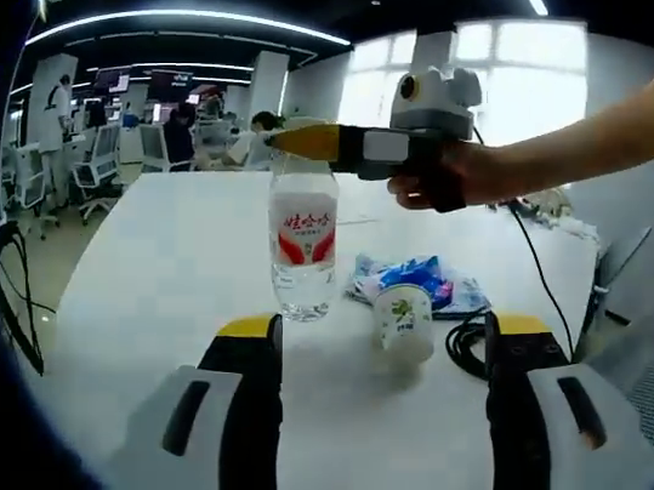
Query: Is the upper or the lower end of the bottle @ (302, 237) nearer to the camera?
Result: the upper end
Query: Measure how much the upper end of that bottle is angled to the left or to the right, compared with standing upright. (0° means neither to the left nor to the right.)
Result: 3° to the left
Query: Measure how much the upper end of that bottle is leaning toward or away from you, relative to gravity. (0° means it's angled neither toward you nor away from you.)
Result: 4° away from me
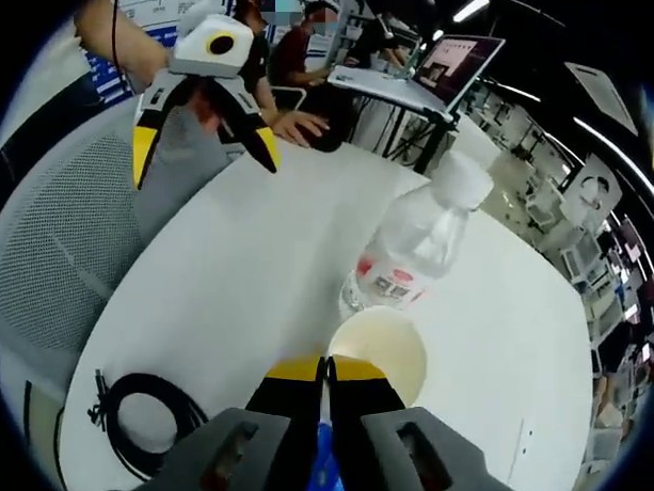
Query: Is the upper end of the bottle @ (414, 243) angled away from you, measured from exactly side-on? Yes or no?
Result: no
